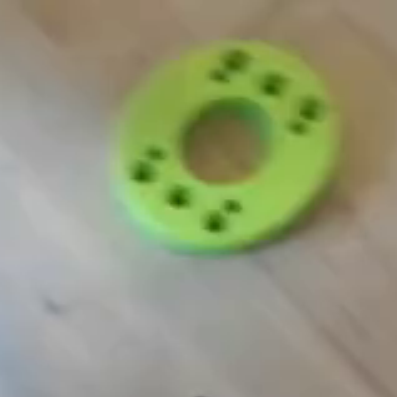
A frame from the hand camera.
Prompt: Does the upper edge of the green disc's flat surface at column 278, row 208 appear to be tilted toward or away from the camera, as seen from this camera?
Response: away

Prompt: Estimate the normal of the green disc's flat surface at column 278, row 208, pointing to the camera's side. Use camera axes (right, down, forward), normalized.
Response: x=0.04, y=-0.36, z=-0.93

